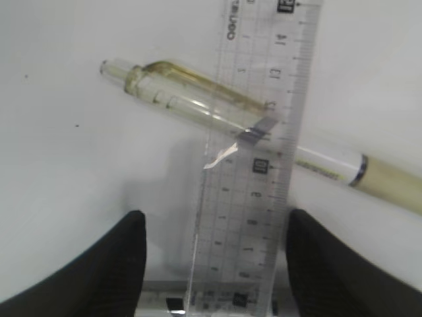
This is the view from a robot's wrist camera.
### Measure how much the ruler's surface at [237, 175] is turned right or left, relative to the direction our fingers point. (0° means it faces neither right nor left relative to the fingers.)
Left by 12 degrees.

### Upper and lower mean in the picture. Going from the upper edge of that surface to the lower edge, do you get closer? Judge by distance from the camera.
No.

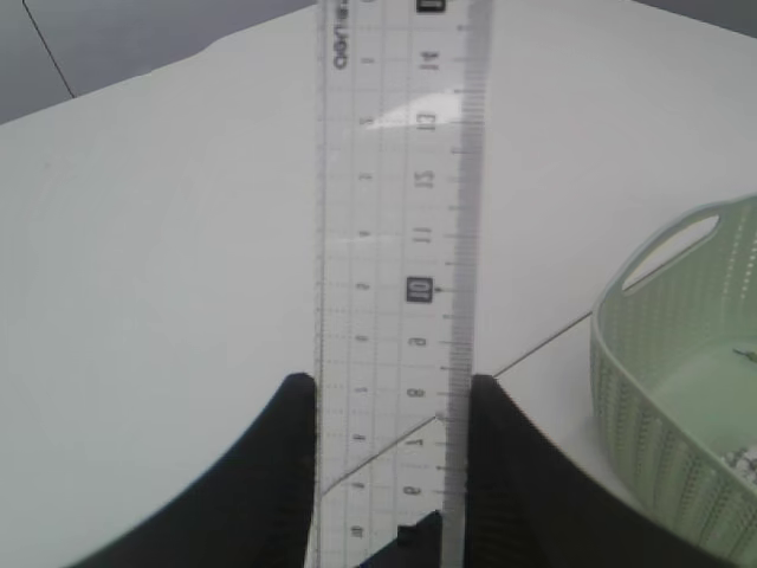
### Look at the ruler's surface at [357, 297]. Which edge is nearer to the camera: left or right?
Right.

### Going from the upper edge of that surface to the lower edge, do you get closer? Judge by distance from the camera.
No.

